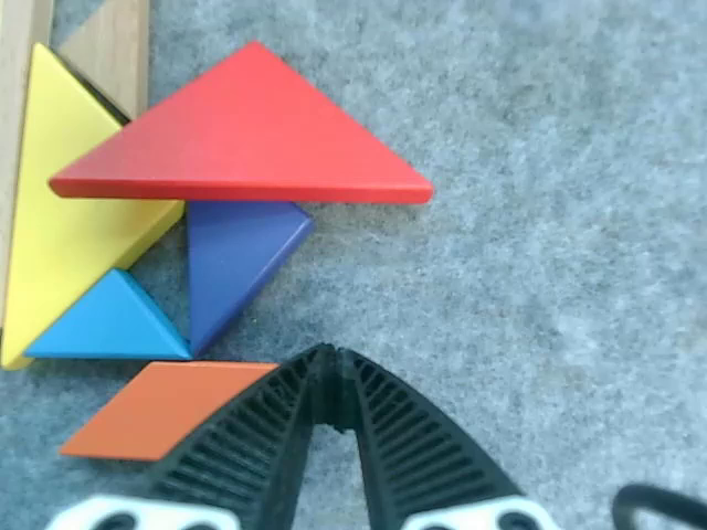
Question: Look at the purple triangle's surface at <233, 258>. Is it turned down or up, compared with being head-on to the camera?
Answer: up

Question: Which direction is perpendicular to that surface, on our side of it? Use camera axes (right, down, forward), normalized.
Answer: x=-0.06, y=-0.14, z=-0.99

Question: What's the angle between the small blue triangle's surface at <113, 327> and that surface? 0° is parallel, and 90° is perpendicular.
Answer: 3°

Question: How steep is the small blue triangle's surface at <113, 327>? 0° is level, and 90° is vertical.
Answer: 3°

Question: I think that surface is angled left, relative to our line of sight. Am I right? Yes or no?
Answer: yes

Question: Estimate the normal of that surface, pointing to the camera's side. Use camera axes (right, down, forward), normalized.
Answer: x=-0.10, y=-0.18, z=-0.98

